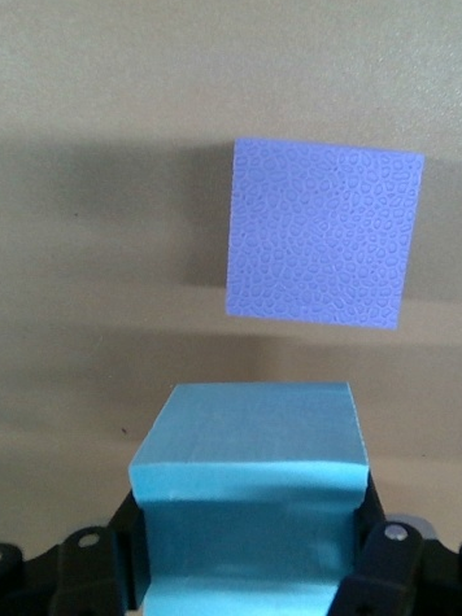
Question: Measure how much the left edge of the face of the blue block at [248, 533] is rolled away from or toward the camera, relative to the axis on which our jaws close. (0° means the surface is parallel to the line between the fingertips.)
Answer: 1 deg toward.

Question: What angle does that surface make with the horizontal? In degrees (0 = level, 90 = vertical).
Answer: 15 deg.

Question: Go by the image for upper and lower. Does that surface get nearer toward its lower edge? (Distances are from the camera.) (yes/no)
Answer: No.

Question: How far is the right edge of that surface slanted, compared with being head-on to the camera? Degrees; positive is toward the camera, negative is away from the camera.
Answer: 3

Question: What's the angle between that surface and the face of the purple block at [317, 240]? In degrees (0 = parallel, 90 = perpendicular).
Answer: 15 deg.

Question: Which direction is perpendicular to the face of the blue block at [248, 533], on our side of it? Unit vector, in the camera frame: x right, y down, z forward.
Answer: (-0.08, 0.08, -0.99)

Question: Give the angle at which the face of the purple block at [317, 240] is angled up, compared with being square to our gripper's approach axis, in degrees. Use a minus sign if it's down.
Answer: -12

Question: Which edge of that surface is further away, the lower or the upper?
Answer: Lower.

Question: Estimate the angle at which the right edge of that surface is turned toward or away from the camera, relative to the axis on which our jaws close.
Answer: 2 deg toward.

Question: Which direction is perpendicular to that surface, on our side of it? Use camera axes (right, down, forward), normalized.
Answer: (-0.13, 0.32, -0.94)

